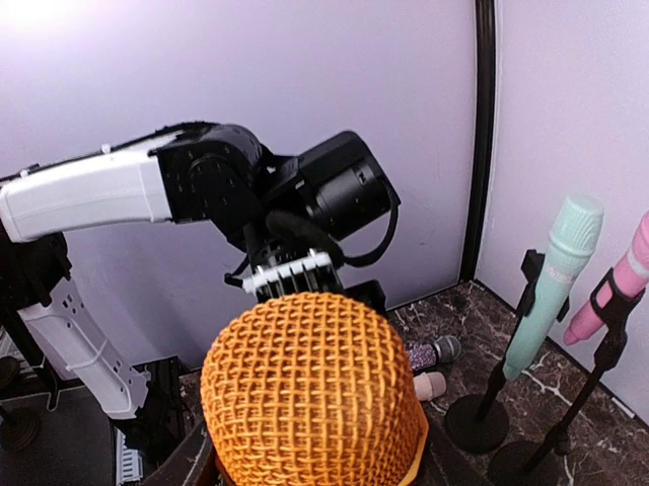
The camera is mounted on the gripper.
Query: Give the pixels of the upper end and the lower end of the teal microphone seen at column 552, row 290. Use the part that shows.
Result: column 588, row 196 and column 506, row 378
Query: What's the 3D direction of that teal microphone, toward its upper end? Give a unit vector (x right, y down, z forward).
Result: [-0.08, -0.80, -0.60]
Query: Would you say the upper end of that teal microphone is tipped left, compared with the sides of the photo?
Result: Nope.
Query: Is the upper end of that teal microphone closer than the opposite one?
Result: Yep.
